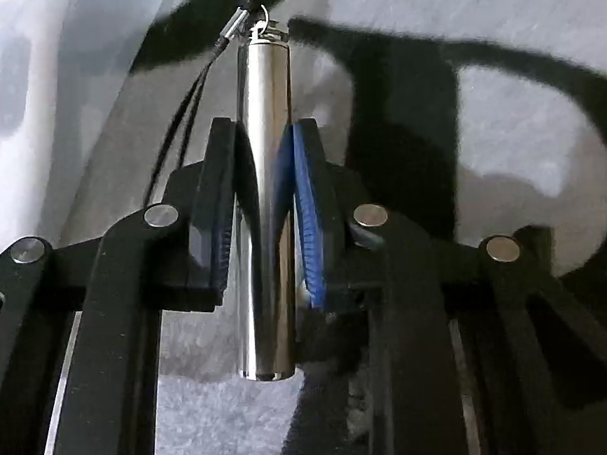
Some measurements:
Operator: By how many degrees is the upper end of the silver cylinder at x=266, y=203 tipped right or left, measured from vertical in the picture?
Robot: 2 deg left.
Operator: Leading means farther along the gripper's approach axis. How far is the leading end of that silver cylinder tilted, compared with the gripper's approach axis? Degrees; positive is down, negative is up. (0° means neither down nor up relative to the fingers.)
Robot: -47
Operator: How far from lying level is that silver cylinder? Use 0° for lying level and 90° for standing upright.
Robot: 10 deg.
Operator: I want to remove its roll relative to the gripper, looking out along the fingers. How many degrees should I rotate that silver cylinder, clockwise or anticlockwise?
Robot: Turn it 2 deg clockwise.
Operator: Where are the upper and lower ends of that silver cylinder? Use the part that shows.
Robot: x=260, y=22 and x=271, y=380
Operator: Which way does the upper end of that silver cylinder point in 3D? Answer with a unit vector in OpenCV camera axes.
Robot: x=-0.05, y=-1.00, z=0.02
